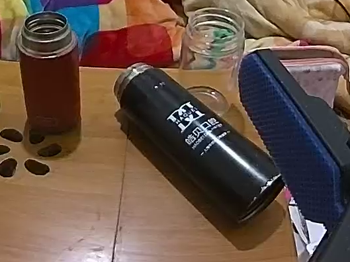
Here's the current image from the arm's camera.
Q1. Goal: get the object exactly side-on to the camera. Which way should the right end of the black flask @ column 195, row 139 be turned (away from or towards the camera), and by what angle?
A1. turn it 28° away from the camera

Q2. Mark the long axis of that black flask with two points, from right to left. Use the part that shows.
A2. column 268, row 204 and column 122, row 71

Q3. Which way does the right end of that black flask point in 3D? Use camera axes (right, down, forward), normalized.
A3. x=0.63, y=0.61, z=-0.48

